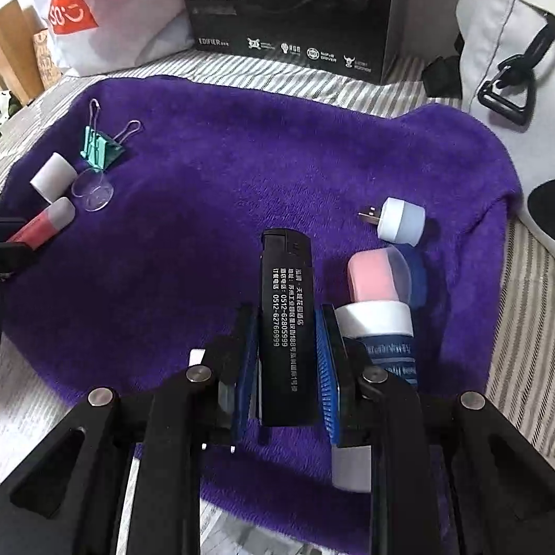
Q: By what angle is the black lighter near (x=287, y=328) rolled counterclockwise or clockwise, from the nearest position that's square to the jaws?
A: 3 deg counterclockwise
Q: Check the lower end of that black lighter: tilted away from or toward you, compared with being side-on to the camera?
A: toward me
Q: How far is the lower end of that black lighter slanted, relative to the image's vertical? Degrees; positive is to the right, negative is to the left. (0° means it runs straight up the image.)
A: 2
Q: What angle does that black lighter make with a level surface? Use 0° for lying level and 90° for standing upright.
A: 3 deg
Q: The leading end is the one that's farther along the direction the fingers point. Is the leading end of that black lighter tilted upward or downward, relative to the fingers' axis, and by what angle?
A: 47 deg upward
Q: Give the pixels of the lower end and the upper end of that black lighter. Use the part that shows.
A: (x=290, y=427) and (x=284, y=228)
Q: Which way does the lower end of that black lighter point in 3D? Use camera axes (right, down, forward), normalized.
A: x=0.02, y=0.94, z=-0.34
